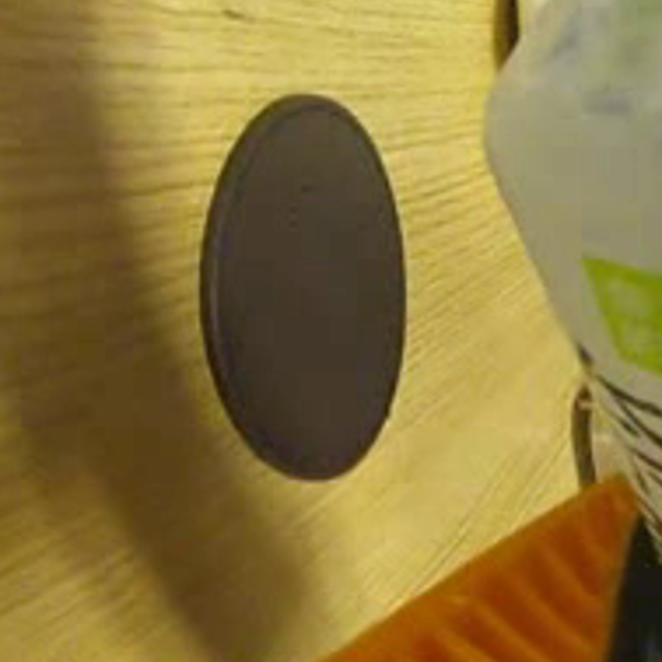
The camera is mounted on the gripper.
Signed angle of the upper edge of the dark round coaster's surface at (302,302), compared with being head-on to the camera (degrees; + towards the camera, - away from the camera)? 5
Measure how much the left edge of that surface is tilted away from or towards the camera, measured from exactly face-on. towards by 56°
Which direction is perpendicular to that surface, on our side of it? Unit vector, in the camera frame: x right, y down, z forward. x=0.85, y=0.05, z=-0.53
